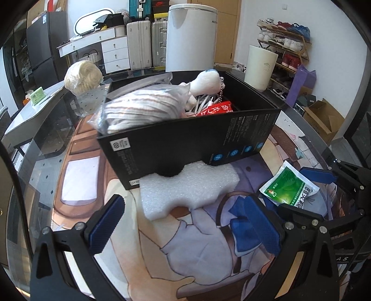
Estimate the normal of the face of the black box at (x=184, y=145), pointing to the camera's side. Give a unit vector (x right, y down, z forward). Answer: x=0.34, y=0.70, z=-0.62
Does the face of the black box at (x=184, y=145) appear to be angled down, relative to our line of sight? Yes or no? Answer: yes
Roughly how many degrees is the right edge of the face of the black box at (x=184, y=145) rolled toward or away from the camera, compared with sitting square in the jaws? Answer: away from the camera by 19°
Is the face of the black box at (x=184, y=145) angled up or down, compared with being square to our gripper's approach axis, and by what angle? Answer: down by 34°
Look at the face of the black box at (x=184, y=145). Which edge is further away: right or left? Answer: the right edge
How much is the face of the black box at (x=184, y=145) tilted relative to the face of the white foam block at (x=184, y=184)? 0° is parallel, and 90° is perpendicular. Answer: 88°
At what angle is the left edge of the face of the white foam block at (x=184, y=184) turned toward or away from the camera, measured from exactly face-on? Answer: toward the camera by 4°
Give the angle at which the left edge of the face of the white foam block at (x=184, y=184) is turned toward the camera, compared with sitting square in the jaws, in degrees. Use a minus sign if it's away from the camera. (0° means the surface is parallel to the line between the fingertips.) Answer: 3
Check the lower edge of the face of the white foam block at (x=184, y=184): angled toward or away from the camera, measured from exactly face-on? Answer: toward the camera
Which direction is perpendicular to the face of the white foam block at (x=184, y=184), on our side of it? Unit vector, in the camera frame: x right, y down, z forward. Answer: x=0.06, y=-0.65, z=-0.76
